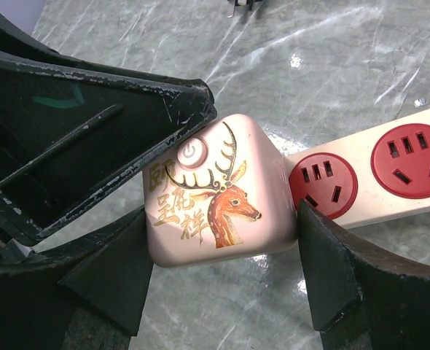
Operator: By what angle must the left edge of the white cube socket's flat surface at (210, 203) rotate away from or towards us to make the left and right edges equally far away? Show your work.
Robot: Normal (right, down, forward): x=-0.37, y=-0.14, z=-0.92
Result: Turn it 23 deg towards us.
